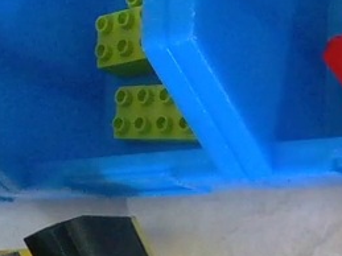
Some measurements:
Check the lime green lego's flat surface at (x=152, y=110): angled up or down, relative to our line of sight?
up
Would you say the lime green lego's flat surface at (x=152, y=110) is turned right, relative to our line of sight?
no
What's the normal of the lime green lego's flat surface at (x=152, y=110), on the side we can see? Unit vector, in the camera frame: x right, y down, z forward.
[-0.62, -0.23, -0.75]
